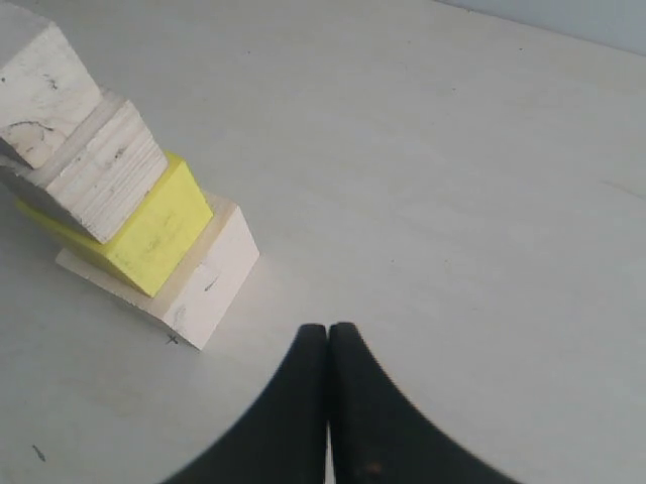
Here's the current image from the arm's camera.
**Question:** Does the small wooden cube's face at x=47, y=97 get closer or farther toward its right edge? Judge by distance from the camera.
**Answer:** farther

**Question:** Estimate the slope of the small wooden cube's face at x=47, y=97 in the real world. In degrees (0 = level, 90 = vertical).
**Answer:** 89°

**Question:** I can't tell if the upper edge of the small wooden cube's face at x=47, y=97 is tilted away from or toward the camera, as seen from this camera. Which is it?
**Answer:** toward

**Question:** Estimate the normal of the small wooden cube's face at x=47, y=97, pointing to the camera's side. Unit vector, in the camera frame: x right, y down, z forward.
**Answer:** (0.88, 0.41, -0.25)

